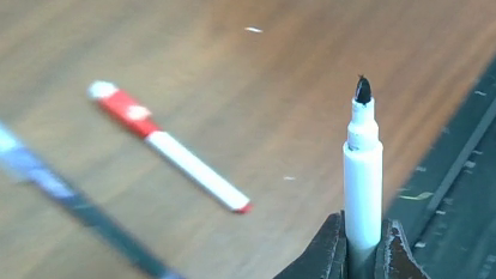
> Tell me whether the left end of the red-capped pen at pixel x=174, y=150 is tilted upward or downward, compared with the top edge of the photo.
upward
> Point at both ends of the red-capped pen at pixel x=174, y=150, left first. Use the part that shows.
x=92, y=83 and x=248, y=210
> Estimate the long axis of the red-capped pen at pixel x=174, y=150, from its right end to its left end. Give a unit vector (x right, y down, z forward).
(-0.74, -0.67, -0.06)
